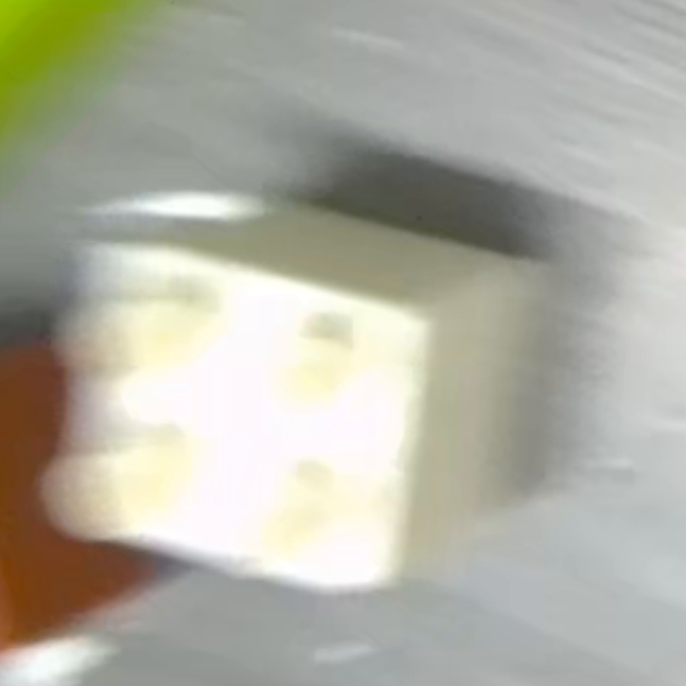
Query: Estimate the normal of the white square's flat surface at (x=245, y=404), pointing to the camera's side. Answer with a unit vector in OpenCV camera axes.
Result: x=-0.62, y=0.19, z=-0.76
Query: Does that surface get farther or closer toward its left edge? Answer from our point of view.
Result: Farther
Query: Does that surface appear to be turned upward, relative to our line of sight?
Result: No
